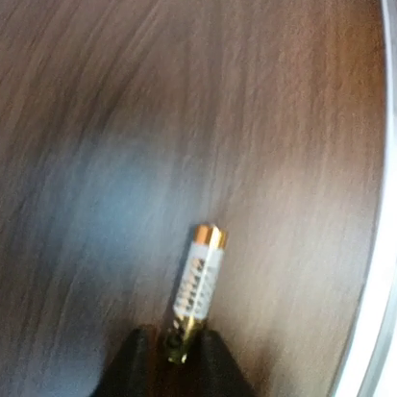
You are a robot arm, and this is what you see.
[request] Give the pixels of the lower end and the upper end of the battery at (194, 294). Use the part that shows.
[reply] (173, 363) and (214, 225)
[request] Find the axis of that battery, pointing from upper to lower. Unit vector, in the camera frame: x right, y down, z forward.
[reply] [-0.26, 0.96, -0.08]
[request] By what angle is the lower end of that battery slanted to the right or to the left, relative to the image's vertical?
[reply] 17 deg left
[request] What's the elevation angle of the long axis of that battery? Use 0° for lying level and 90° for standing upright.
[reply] 3 deg
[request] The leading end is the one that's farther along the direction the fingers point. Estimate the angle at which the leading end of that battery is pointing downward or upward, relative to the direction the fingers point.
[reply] 58 deg up
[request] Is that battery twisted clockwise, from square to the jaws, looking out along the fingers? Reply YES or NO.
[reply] YES
